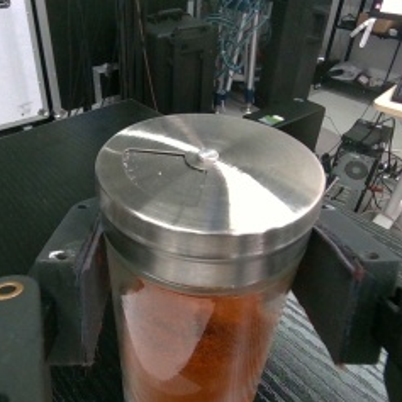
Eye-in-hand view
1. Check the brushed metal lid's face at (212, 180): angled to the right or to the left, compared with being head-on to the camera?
right
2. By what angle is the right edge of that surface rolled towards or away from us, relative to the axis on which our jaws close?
away by 1 degree
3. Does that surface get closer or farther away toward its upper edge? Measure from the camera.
farther away
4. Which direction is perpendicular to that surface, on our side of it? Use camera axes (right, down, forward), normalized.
x=0.08, y=-0.78, z=-0.62
